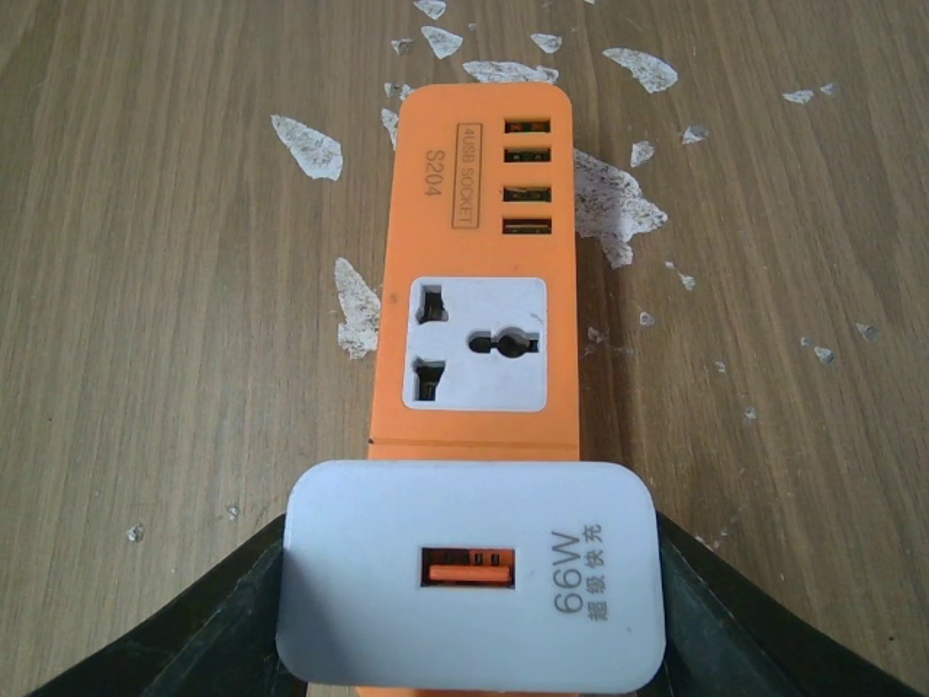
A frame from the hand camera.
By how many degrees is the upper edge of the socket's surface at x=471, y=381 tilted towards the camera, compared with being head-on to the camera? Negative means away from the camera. -15
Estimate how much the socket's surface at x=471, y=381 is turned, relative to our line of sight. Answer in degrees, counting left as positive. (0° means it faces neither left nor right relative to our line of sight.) 5
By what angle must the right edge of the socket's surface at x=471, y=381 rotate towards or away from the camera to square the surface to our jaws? turn it away from the camera by 5°
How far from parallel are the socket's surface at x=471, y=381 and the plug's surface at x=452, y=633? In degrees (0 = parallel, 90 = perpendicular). 4°
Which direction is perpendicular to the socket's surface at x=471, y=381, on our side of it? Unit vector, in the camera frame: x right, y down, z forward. [-0.09, -0.31, -0.95]
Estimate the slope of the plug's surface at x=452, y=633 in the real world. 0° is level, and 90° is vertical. 4°
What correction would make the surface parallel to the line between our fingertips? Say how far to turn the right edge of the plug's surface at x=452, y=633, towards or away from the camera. turn it away from the camera by 2°
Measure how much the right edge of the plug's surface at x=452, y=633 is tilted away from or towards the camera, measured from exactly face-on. towards the camera by 4°
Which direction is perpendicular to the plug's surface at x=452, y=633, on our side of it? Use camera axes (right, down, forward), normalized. [-0.05, -0.25, -0.97]
